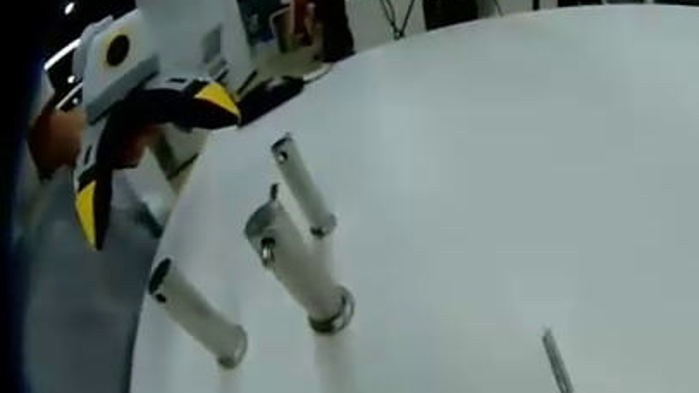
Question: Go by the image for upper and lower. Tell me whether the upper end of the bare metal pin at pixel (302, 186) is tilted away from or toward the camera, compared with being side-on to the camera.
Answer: Toward.

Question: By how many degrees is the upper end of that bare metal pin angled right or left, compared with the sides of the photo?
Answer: Left by 29°.

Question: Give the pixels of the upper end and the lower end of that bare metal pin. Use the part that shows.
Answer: (278, 139) and (329, 232)

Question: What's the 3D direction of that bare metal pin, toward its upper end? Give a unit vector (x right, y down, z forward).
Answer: x=-0.40, y=-0.73, z=-0.55

